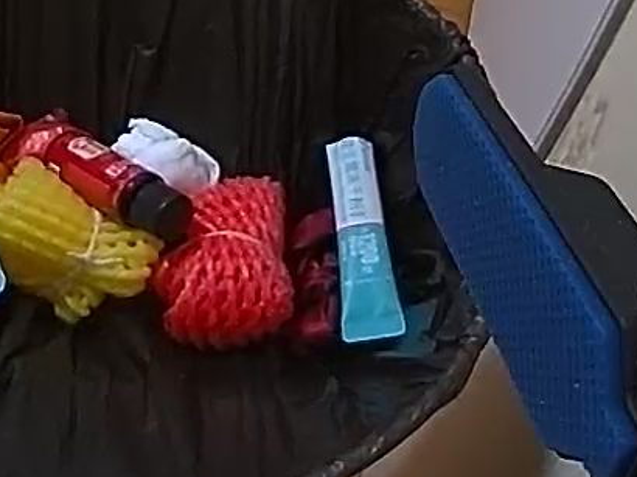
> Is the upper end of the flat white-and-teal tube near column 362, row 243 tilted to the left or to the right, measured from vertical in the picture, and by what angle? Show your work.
Ends: upper column 348, row 137; lower column 375, row 348
Result: 7 deg left
